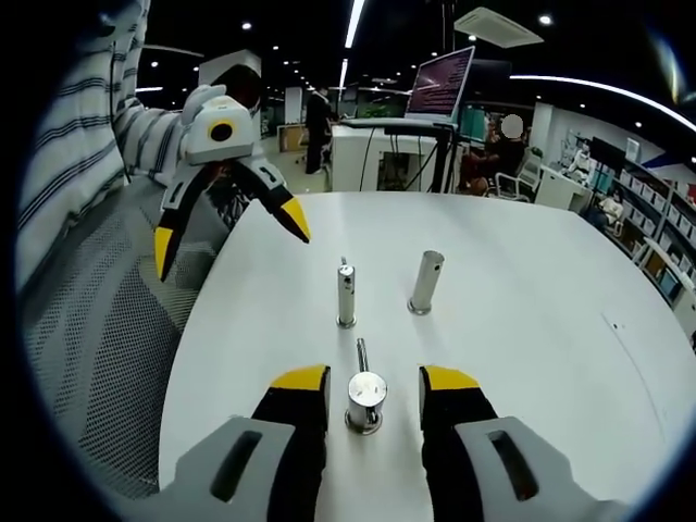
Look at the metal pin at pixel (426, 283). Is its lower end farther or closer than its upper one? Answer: farther
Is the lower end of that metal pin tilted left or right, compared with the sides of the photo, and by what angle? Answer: 16° left
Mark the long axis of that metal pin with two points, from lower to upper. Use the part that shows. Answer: (416, 314) and (435, 251)
